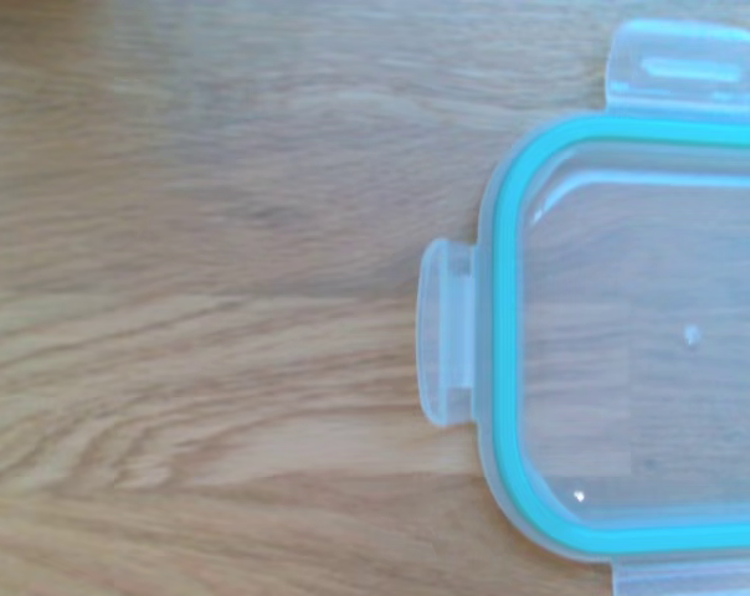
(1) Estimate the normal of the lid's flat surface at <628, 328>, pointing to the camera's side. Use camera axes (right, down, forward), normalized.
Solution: x=0.22, y=-0.05, z=-0.97
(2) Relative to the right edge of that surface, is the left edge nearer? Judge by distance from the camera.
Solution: Yes.
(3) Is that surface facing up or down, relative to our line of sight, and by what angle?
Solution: Up by 1 degree.
